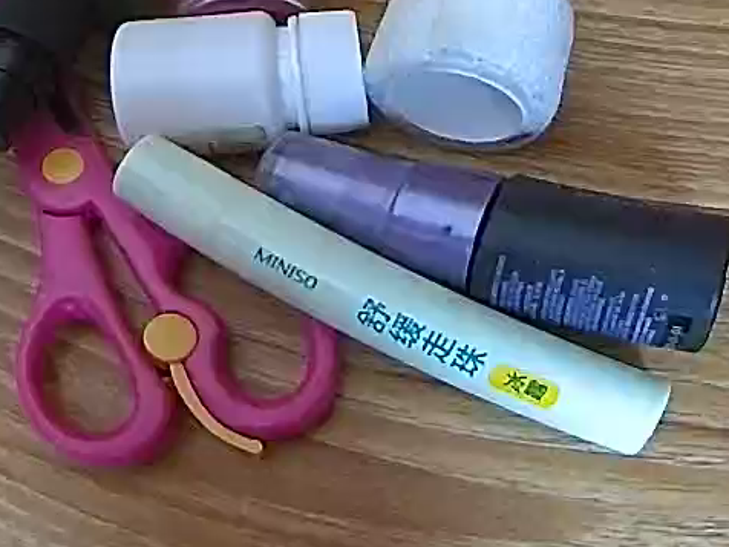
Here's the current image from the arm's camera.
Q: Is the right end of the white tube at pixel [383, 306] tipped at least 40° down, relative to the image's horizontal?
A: No
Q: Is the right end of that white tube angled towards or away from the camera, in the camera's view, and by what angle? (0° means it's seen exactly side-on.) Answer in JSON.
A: {"direction": "towards", "degrees": 8}
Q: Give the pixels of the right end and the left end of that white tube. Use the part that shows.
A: [658, 421] and [122, 158]
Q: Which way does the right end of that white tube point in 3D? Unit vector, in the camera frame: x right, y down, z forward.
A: [0.87, 0.47, -0.16]
